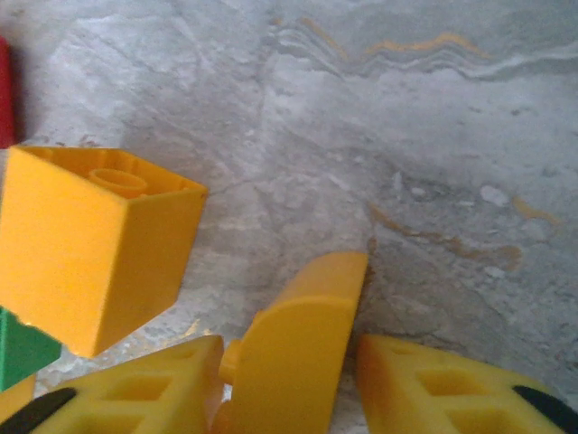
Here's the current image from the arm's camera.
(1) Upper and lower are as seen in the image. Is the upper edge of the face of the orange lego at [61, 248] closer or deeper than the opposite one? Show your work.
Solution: Normal (right, down, forward): [-0.27, 0.16, -0.95]
Result: closer
